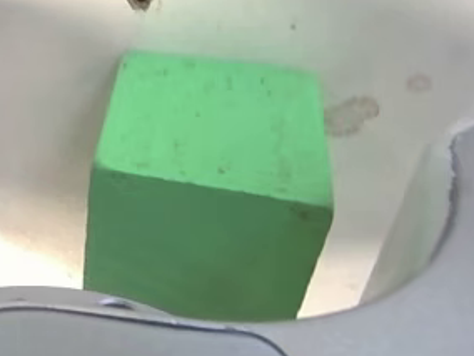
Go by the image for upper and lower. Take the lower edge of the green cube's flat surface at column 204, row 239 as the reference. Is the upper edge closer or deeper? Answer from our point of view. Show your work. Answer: Normal (right, down, forward): [-0.01, 0.58, -0.81]
Result: Closer.
